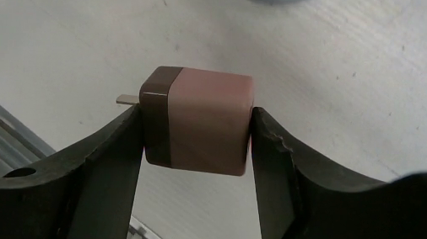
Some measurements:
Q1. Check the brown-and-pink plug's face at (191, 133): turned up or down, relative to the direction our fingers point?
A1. up

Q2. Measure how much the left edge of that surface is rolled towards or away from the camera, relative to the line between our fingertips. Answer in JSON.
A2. {"direction": "away", "degrees": 11}

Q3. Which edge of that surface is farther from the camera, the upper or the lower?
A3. lower

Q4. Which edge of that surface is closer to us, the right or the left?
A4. right

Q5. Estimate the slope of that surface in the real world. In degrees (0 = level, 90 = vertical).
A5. 16°

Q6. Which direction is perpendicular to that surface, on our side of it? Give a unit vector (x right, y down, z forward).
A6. x=-0.19, y=0.53, z=-0.82

